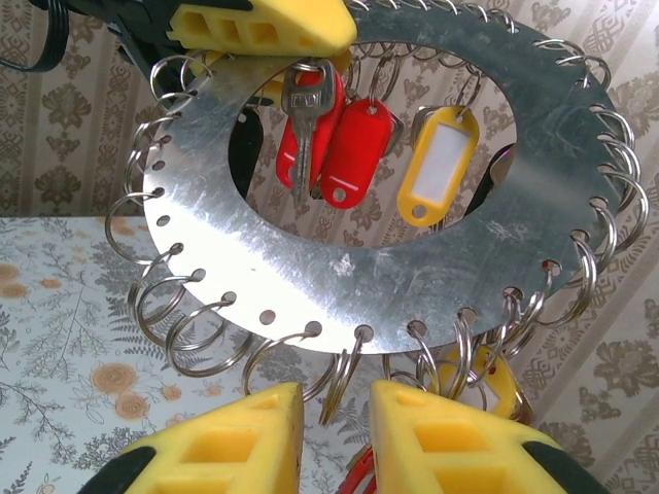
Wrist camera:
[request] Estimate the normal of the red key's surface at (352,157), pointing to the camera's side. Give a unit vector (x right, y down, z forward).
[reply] x=-0.14, y=0.40, z=-0.91
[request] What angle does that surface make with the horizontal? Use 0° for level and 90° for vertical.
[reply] 86 degrees.
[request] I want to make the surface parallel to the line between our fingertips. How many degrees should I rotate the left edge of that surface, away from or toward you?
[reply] Turn it 8 degrees toward me.
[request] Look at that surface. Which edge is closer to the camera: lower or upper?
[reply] Upper.
